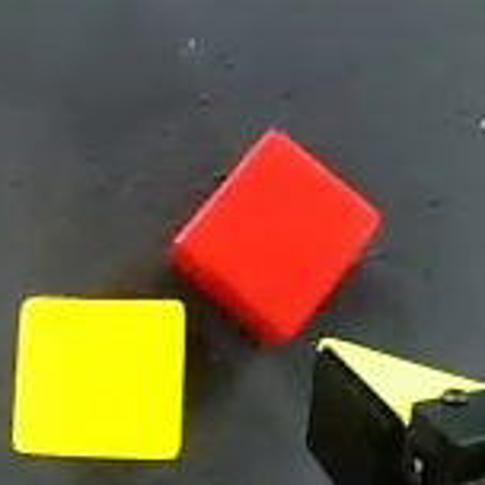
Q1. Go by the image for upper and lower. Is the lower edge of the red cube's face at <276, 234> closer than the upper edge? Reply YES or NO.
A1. YES

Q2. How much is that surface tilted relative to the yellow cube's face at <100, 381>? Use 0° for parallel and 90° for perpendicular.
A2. 3 deg

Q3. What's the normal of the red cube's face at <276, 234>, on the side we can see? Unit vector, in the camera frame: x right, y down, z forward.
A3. [0.12, -0.17, -0.98]

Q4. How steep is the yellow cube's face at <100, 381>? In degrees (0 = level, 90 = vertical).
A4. 1 deg

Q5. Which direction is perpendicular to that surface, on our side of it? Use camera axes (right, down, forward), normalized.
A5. [0.13, -0.21, -0.97]

